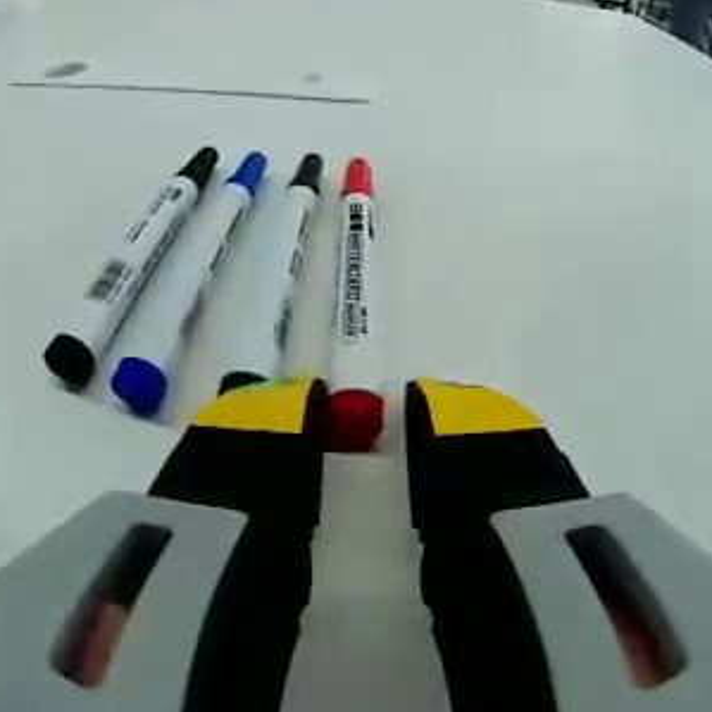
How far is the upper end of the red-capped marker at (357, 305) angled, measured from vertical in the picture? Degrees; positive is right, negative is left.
0
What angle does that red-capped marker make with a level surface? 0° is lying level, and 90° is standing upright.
0°.
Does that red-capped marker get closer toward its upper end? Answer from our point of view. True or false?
False.
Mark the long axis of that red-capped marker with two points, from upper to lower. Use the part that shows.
(356, 158) and (356, 451)
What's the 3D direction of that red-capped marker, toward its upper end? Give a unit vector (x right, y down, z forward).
[0.00, -0.76, 0.65]
